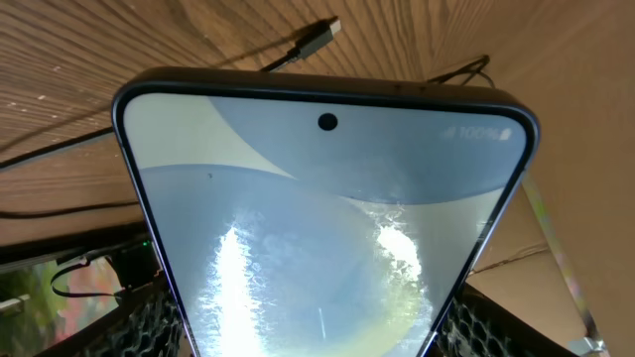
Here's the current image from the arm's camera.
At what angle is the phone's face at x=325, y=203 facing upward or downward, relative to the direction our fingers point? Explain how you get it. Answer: Normal (right, down, forward): x=-0.01, y=0.53, z=-0.85
Fingers: x=0.01, y=-0.44, z=0.90
Result: 6° down
